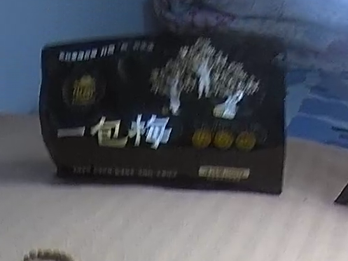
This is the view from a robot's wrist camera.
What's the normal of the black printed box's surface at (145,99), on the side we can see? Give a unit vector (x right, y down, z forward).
x=-0.18, y=-0.04, z=-0.98
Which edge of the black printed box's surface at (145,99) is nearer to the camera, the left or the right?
right
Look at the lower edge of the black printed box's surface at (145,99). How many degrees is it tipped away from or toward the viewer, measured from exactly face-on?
6 degrees toward
